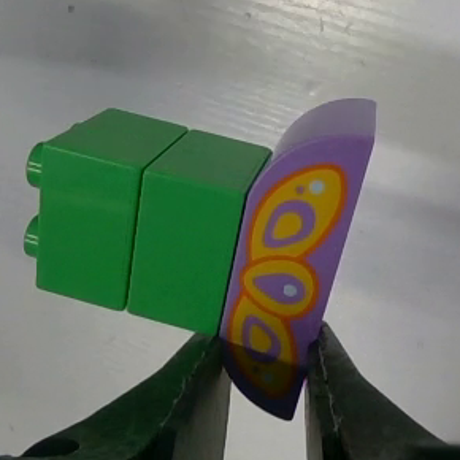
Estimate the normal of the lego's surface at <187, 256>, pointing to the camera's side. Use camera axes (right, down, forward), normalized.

[-0.21, 0.41, -0.89]

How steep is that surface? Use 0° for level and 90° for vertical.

15 degrees

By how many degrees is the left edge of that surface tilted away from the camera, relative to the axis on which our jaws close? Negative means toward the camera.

7

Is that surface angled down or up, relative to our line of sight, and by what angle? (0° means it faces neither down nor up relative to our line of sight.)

27 degrees down

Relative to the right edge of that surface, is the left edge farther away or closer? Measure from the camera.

farther away

